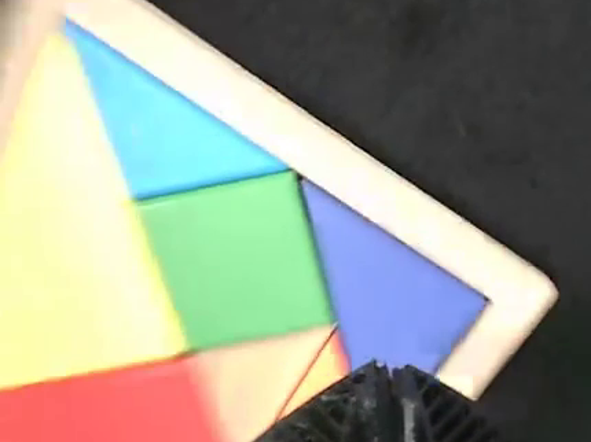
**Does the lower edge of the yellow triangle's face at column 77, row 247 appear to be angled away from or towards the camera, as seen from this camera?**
away

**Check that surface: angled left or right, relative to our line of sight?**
left

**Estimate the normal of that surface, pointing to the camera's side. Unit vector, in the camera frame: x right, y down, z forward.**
[-0.20, 0.16, -0.97]

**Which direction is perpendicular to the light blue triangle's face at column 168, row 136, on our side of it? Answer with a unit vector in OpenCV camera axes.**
[-0.18, 0.15, -0.97]

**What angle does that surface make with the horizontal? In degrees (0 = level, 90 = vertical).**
2°

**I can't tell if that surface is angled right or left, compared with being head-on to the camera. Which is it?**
left

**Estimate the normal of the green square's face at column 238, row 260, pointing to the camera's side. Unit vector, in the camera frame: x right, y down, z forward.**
[-0.21, 0.18, -0.96]

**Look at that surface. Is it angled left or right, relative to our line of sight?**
left

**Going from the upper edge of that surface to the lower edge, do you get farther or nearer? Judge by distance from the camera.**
farther

